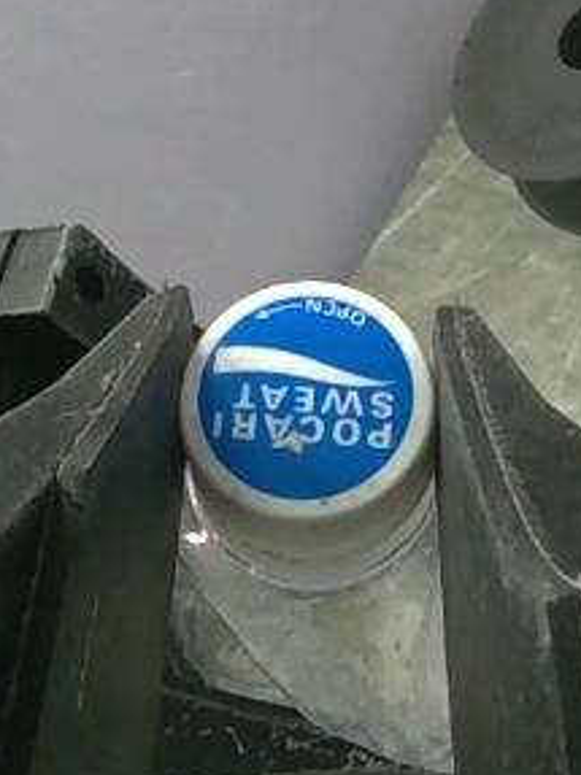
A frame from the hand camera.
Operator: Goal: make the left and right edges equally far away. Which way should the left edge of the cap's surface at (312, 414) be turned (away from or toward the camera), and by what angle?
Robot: Turn it toward the camera by 2°.
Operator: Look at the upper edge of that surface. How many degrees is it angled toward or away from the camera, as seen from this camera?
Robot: Away by 13°.
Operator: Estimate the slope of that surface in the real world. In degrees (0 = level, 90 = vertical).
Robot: 41°.
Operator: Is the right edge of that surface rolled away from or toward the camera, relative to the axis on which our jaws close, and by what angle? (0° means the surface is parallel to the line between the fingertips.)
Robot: Away by 1°.
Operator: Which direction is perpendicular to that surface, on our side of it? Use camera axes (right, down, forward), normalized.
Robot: (-0.04, -0.25, -0.97)
